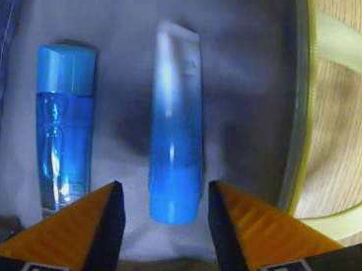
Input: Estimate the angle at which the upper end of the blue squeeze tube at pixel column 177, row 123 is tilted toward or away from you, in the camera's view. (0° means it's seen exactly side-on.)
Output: 3° away from me
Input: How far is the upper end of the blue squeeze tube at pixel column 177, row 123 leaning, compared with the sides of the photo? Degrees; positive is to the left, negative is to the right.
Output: 0
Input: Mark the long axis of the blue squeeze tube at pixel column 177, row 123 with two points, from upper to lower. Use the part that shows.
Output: column 177, row 21 and column 176, row 225
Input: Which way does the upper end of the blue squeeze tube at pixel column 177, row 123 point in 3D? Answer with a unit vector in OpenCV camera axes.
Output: [0.00, -1.00, 0.00]
